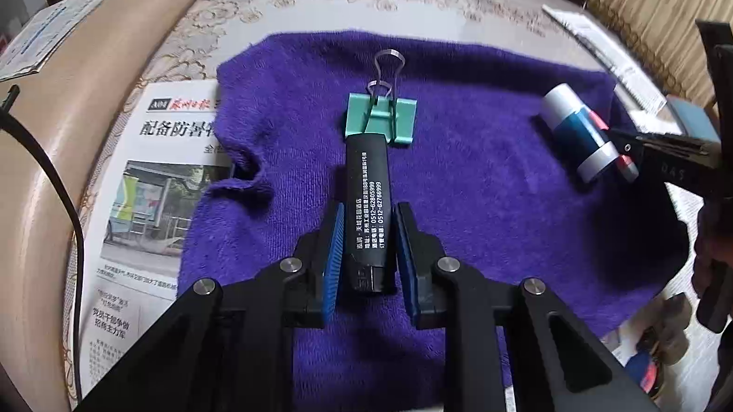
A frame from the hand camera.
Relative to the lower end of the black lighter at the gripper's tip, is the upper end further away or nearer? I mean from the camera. Further away
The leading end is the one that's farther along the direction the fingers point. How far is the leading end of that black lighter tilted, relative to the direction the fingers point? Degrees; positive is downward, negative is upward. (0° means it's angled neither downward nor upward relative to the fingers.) -40
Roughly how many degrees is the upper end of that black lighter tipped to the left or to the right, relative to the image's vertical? Left by 3°
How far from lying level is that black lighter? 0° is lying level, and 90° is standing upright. 4°
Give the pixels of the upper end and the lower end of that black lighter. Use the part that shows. [364, 133] and [372, 293]
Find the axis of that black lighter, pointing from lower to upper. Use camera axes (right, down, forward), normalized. [-0.04, -0.93, 0.35]
